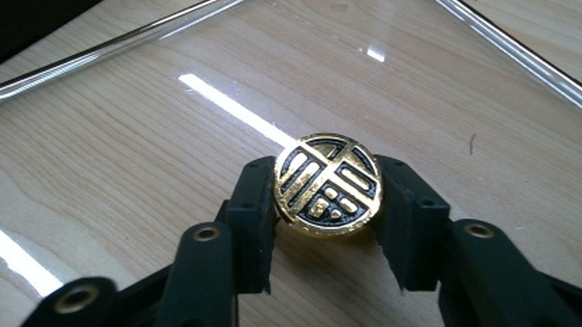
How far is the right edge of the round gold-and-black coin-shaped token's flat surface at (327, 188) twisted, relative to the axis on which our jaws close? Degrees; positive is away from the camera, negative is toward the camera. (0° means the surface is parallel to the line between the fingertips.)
-4
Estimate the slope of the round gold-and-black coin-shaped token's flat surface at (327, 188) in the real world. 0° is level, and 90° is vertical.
4°
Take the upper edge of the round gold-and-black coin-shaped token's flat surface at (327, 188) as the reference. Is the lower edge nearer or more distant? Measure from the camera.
nearer
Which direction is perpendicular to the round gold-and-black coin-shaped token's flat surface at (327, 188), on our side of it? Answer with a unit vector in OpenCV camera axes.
(-0.07, -0.38, -0.92)
